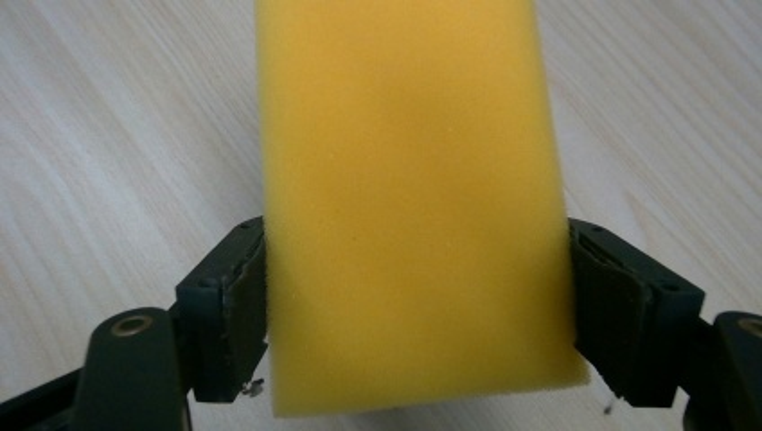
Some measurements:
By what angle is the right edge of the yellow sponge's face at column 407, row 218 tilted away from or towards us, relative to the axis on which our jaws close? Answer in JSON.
{"direction": "none", "degrees": 0}

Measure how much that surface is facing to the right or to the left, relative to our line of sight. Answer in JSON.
{"direction": "right", "degrees": 5}

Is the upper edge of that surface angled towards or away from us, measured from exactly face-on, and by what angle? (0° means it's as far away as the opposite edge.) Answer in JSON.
{"direction": "away", "degrees": 4}

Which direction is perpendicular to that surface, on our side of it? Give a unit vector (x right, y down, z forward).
[0.01, -0.08, -1.00]

